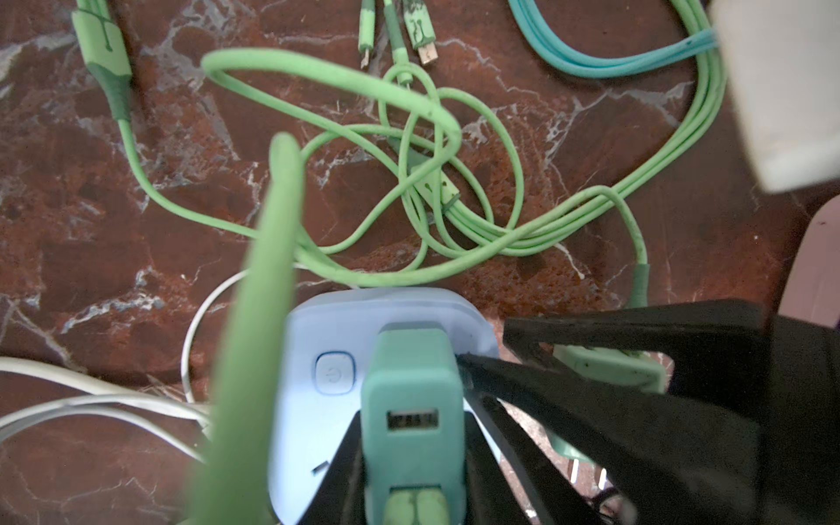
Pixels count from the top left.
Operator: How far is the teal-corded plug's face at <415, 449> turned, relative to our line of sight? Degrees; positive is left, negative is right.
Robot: -1
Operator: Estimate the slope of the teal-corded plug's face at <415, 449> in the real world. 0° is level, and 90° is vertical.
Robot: 5°
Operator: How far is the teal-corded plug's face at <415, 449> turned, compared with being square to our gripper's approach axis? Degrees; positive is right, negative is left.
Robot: 0
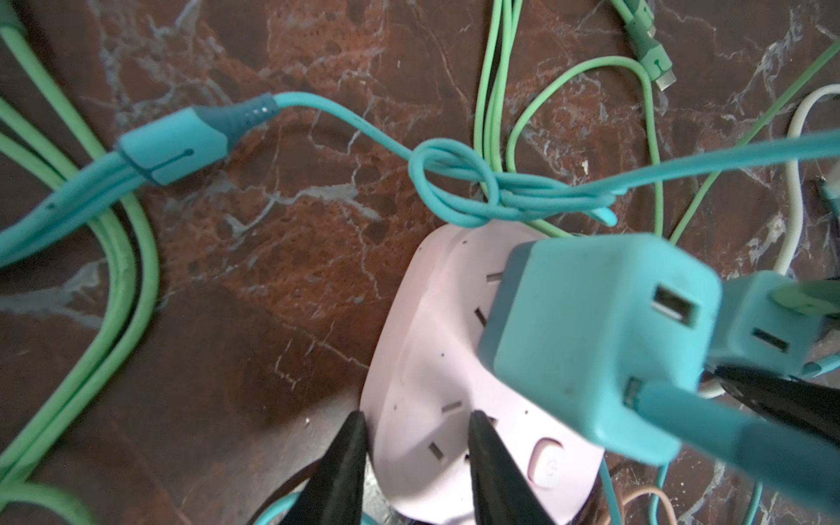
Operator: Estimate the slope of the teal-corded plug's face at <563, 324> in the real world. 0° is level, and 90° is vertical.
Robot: 88°
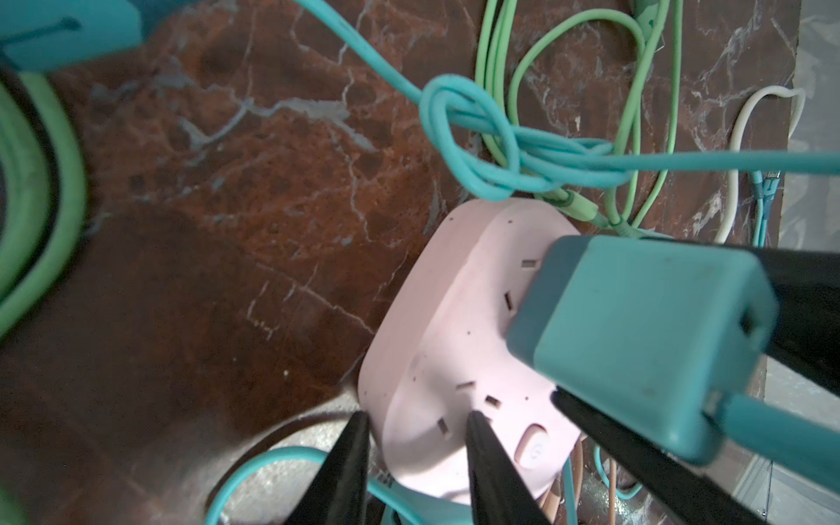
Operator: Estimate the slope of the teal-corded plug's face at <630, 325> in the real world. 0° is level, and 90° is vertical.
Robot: 89°
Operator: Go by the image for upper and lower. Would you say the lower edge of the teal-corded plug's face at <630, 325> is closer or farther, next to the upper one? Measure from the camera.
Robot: closer
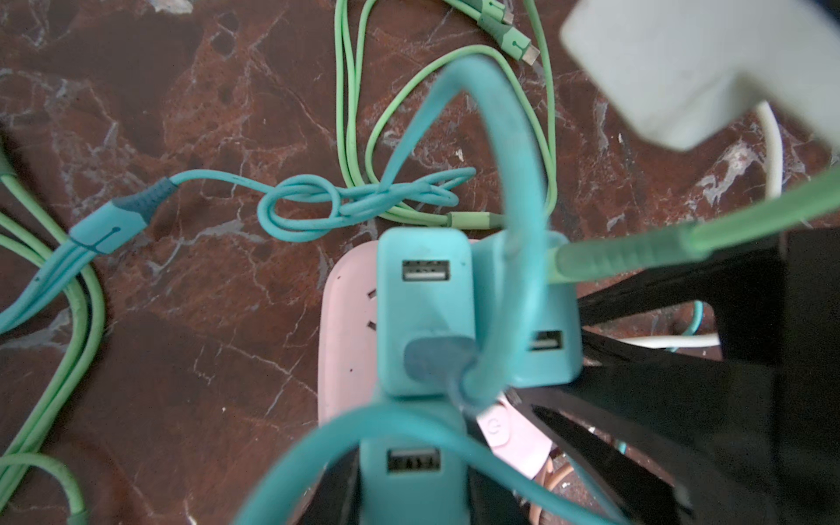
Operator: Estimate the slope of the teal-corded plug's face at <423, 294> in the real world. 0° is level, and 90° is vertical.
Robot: 4°
